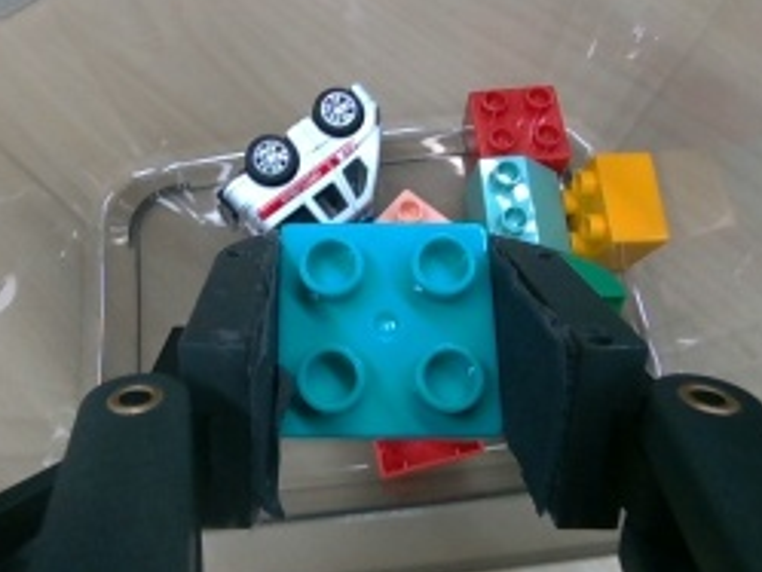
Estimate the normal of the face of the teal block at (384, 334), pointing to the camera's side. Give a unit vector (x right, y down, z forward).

x=0.02, y=-0.33, z=-0.94

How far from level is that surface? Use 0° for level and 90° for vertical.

1°

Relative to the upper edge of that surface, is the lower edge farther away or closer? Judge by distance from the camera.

Closer

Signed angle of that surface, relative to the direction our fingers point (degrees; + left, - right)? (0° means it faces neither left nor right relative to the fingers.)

5

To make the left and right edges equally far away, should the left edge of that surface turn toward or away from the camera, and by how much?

Turn it away from the camera by 2°

